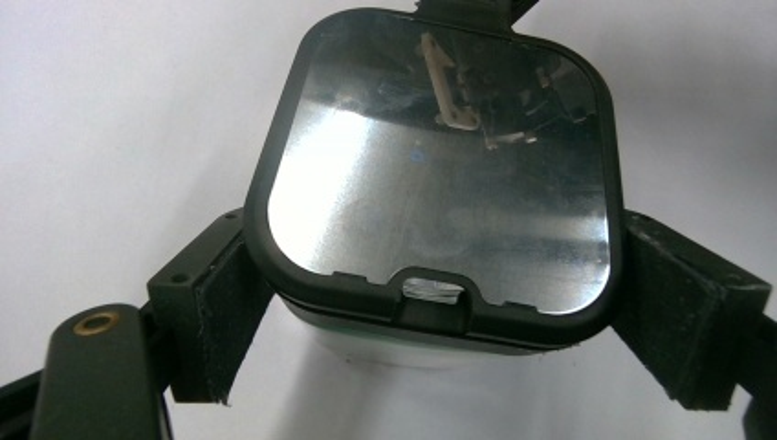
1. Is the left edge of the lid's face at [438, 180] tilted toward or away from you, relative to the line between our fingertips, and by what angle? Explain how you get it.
Normal (right, down, forward): x=0.09, y=-0.36, z=-0.93
Line between the fingertips: x=1.00, y=0.00, z=0.00
Result: toward by 5°
